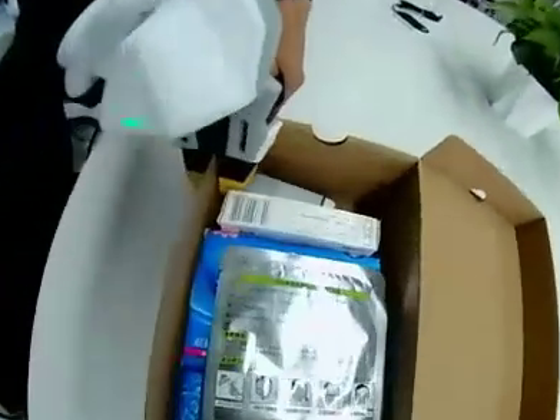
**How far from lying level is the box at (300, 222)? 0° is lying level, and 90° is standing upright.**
3°

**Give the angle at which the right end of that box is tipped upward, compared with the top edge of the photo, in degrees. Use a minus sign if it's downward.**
-12

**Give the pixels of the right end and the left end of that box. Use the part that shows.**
(379, 241) and (220, 208)

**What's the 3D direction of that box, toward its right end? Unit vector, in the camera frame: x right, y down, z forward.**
x=0.98, y=0.21, z=0.05

